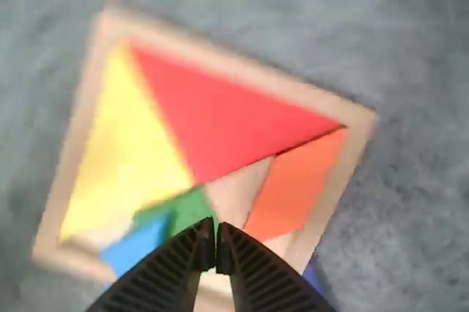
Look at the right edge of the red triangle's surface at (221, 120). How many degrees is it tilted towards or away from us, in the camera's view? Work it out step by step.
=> Normal (right, down, forward): [-0.02, 0.16, -0.99]
Result: Towards by 3 degrees.
